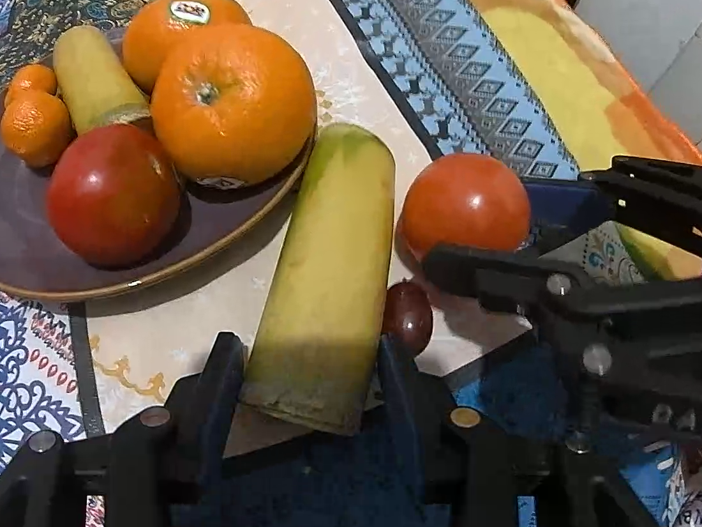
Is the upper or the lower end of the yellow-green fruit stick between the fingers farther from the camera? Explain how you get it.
Ends: upper (360, 125); lower (295, 427)
Axis, lower to upper (right, down, forward): x=0.15, y=-0.84, z=0.51
Result: upper
